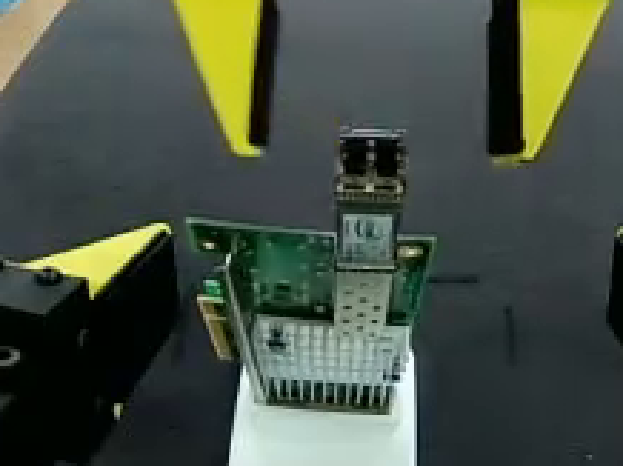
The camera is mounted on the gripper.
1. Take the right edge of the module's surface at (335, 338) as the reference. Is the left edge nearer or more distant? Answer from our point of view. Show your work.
Normal (right, down, forward): [-0.12, 0.80, -0.59]
Result: More distant.
